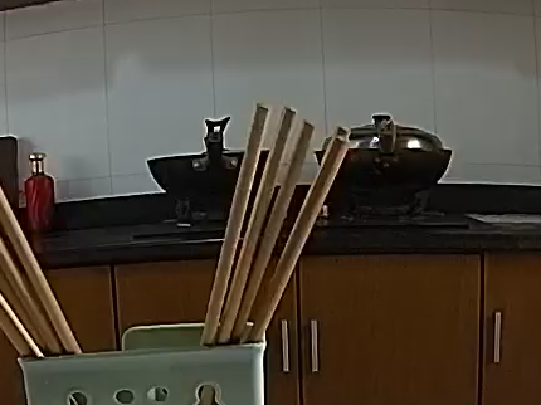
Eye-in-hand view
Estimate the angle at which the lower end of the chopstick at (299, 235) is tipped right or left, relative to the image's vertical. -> left by 25 degrees
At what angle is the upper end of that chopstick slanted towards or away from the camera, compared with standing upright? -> towards by 19 degrees
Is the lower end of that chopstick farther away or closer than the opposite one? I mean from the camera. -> farther away
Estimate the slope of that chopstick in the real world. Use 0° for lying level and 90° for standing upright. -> 60 degrees
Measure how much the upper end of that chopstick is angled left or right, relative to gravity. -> right by 25 degrees
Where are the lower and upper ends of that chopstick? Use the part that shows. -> (251, 340) and (347, 131)
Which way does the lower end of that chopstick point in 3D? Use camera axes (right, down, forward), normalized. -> [-0.37, 0.87, 0.32]
